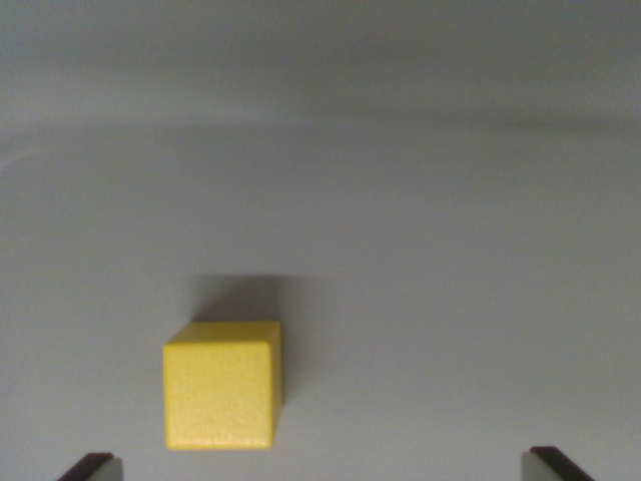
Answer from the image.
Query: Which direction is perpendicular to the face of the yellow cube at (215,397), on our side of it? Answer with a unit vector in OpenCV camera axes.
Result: [0.04, 0.04, -1.00]
